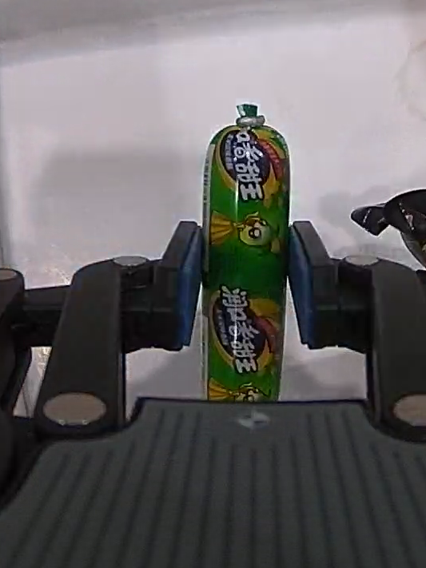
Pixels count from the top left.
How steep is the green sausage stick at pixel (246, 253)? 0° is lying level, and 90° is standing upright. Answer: 20°.
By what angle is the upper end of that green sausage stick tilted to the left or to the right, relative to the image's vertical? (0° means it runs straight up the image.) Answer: Right by 2°.
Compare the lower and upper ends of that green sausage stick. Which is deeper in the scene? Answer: Lower.
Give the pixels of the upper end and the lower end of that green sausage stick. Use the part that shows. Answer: (250, 104) and (241, 402)
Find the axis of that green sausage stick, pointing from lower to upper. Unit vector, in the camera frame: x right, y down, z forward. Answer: x=0.03, y=-0.98, z=-0.20
